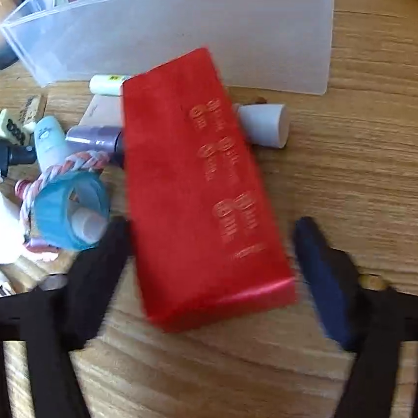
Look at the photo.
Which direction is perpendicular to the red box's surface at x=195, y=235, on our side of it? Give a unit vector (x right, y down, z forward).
(-0.27, -0.39, -0.88)
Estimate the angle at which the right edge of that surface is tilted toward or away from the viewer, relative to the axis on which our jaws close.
Toward the viewer by 16 degrees
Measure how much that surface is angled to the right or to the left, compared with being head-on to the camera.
To the left by 19 degrees
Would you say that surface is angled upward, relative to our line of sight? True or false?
True
